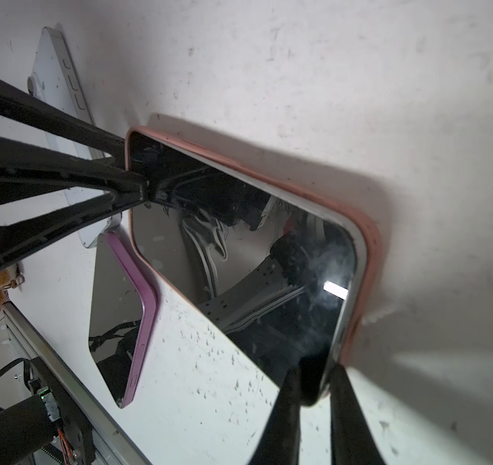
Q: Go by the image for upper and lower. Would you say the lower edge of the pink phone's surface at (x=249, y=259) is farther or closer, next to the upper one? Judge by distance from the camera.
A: Farther
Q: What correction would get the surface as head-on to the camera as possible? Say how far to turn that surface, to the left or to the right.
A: Turn it to the right by 48°
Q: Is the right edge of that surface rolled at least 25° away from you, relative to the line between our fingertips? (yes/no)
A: No
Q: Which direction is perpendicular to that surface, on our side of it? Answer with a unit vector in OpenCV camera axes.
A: x=-0.73, y=0.20, z=-0.65
